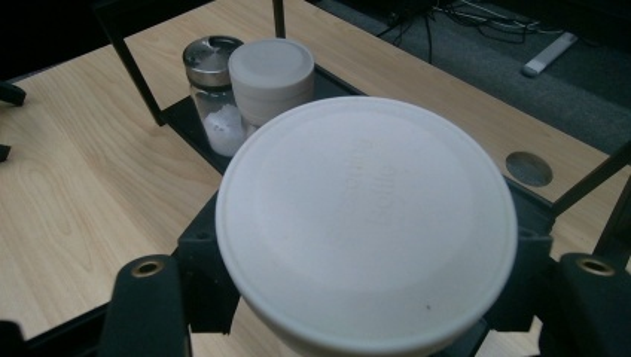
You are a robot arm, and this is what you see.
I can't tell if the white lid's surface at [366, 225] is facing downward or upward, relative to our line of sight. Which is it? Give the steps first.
Normal (right, down, forward): x=-0.02, y=-0.58, z=-0.82
Result: Up.
